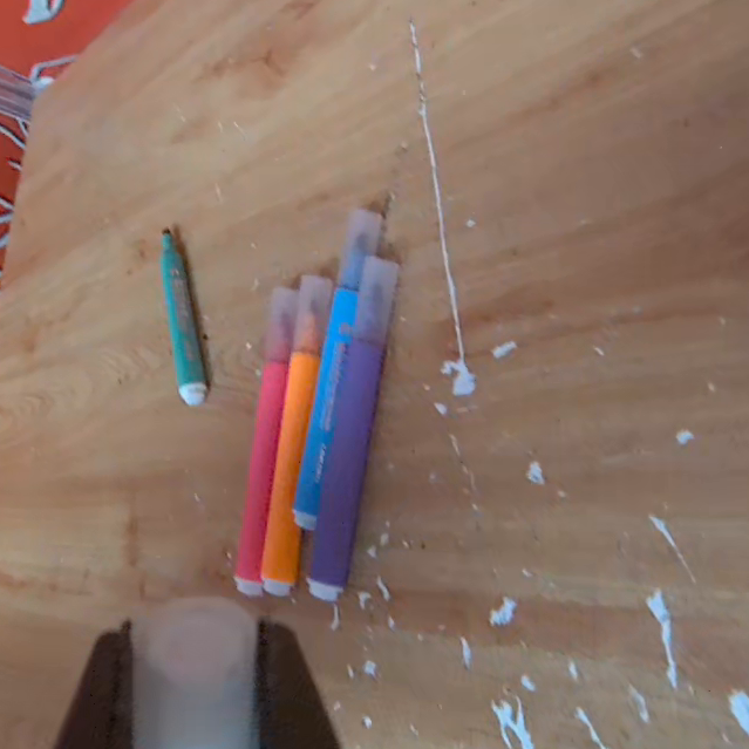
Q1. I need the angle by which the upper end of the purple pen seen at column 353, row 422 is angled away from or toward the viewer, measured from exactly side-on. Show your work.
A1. Ends: upper column 381, row 258; lower column 324, row 600
Axis, lower to upper (right, down, forward): [0.19, -0.98, 0.08]
Result: 1 deg away from the viewer

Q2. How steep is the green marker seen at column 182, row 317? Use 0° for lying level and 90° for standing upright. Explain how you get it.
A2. Ends: upper column 167, row 230; lower column 196, row 405
Axis, lower to upper (right, down, forward): [-0.28, -0.82, 0.49]
Up: [-0.69, -0.18, -0.70]
Result: 0 deg

